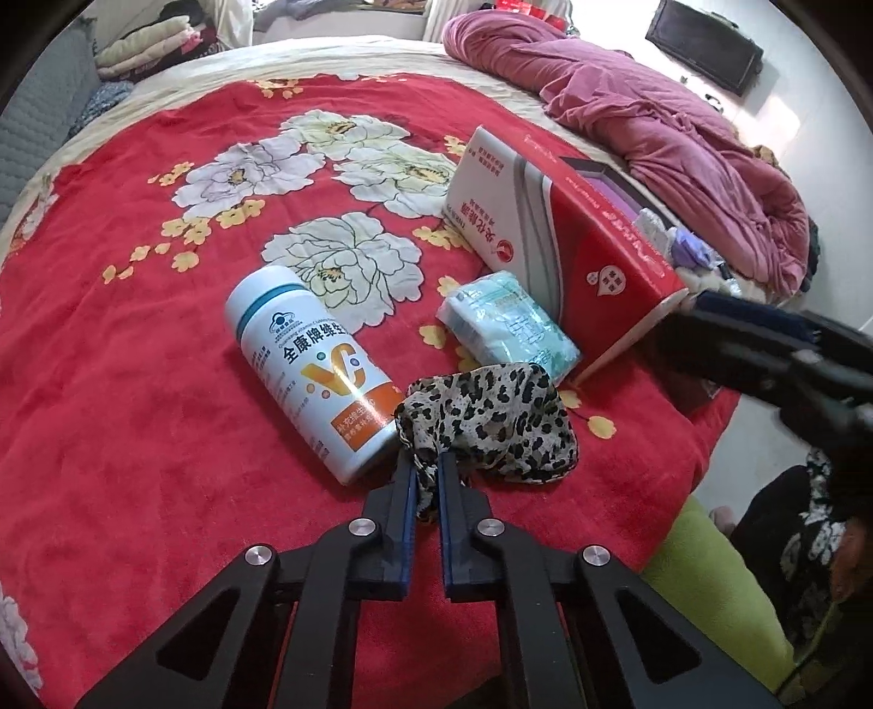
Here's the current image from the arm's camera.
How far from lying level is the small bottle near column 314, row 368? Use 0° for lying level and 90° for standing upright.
4 deg
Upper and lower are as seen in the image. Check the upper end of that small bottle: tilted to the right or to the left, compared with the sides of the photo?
left
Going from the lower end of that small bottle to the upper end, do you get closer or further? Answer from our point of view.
further
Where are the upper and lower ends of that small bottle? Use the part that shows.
column 250, row 274 and column 383, row 459
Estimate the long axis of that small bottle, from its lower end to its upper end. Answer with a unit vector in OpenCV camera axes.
[-0.65, -0.73, 0.22]
